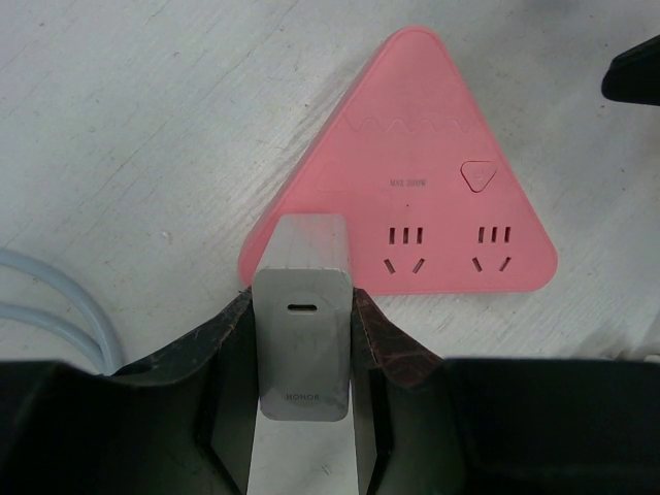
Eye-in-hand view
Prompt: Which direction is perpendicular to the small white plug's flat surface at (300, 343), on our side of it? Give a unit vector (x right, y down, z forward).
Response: [-0.04, 0.29, -0.96]

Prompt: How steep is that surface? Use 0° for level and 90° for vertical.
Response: 17°.

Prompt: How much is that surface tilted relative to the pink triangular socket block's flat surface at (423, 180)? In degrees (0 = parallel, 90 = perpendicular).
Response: 10°.

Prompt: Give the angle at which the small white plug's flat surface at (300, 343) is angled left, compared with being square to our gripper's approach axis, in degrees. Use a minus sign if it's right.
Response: 4

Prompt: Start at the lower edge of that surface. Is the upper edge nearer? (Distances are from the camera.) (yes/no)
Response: Yes.

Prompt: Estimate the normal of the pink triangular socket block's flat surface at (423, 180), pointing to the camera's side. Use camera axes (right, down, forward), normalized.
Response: [0.12, 0.23, -0.97]

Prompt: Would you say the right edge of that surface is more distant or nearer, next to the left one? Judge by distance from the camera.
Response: More distant.

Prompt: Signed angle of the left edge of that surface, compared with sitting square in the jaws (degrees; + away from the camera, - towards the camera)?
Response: -6

